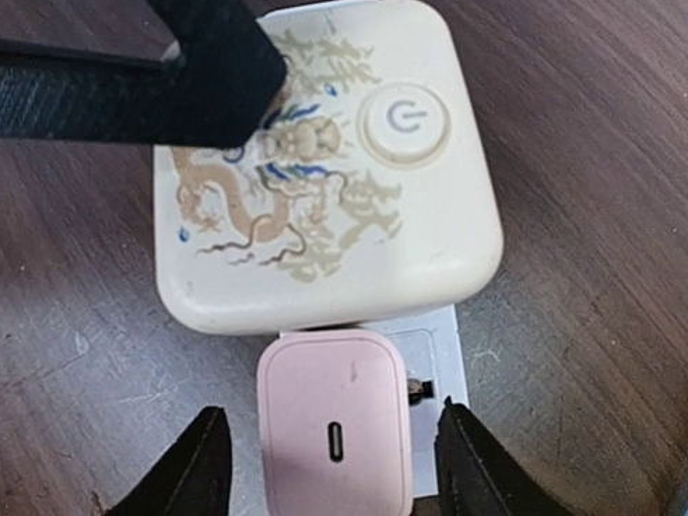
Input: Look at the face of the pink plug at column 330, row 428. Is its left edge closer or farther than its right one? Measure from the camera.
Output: Farther.
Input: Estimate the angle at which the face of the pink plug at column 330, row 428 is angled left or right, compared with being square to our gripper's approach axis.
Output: Left by 10°.
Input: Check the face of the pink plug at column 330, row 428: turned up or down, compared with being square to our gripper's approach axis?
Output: Up.
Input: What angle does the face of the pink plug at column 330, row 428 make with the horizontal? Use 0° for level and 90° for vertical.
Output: 5°.
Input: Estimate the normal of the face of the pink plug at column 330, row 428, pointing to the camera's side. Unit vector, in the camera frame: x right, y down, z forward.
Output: x=-0.11, y=-0.08, z=-0.99
